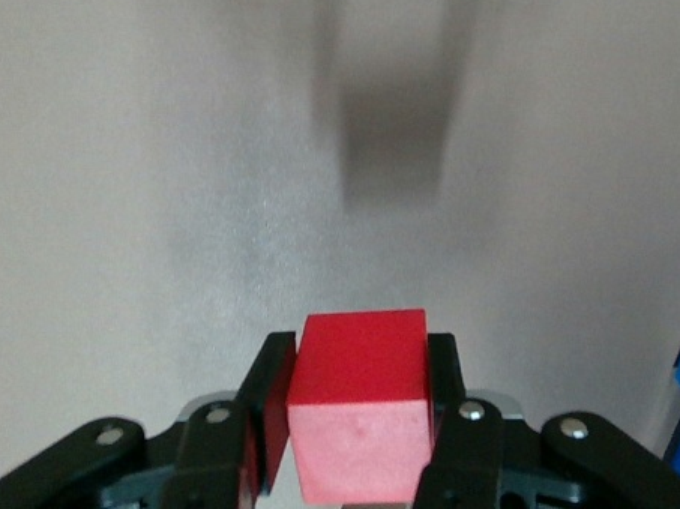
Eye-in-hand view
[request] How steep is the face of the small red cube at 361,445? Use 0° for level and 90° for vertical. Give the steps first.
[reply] Normal (right, down, forward): (-0.09, 0.50, -0.86)
Up: (0.02, 0.56, -0.83)
Result: 7°
